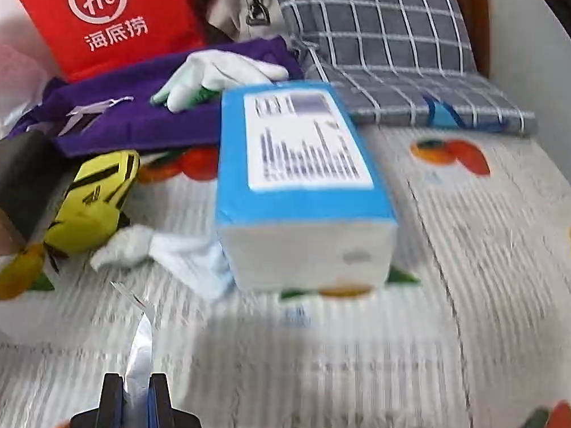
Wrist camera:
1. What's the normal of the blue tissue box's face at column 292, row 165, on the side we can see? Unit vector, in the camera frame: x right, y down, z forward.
[-0.04, -0.72, -0.69]
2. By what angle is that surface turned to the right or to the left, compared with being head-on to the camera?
5° to the left
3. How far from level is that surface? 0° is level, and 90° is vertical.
1°
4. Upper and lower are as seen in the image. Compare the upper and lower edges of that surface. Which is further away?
the upper edge
